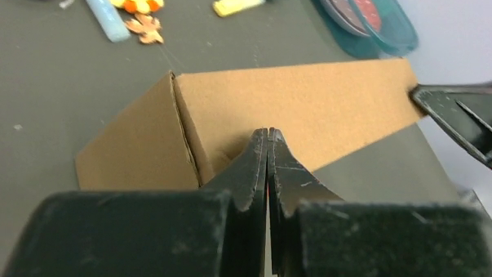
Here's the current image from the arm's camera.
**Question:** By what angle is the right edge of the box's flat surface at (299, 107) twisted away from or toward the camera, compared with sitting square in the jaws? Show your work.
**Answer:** Normal (right, down, forward): [0.58, -0.31, -0.75]
Line between the fingertips: [1.00, 0.00, -0.08]
Result: Away by 40°.

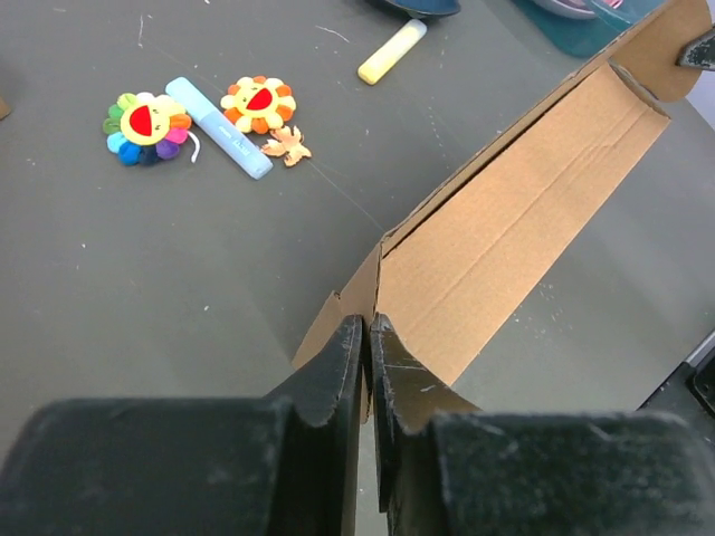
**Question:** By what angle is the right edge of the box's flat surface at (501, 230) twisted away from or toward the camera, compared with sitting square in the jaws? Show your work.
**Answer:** Normal (right, down, forward): [0.25, -0.31, -0.91]
Line between the fingertips: [1.00, 0.00, -0.03]
Result: Away by 17°.

